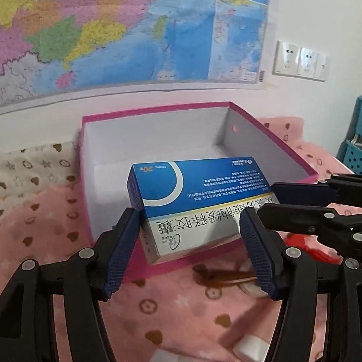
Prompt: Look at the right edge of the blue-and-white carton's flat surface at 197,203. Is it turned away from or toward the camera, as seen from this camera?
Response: away from the camera

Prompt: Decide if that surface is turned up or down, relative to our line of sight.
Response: up

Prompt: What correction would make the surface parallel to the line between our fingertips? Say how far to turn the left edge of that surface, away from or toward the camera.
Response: turn it 18 degrees away from the camera

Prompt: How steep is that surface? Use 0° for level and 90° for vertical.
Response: 24 degrees

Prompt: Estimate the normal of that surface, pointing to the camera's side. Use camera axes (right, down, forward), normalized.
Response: x=0.29, y=-0.45, z=-0.84

